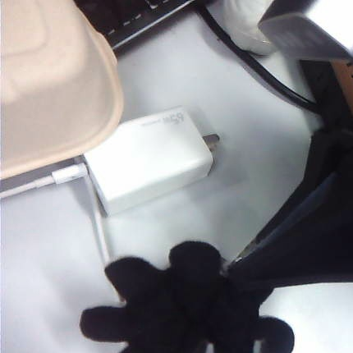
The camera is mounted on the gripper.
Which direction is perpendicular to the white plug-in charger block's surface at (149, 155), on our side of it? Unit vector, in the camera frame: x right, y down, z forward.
[0.14, -0.40, -0.91]
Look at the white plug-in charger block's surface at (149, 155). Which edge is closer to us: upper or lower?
Lower
